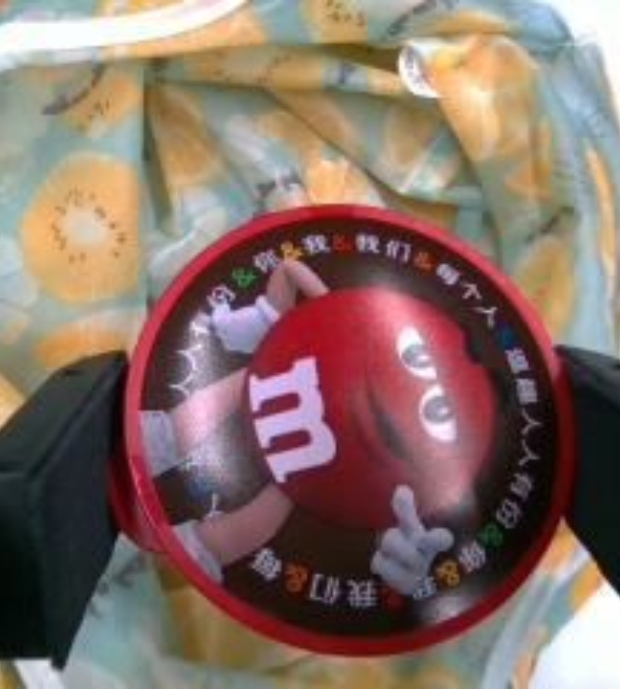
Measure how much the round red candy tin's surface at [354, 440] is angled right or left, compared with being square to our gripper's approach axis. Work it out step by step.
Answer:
Normal (right, down, forward): [0.12, -0.19, -0.98]
Fingers: [-0.04, -0.31, 0.95]
Result: Right by 5 degrees.
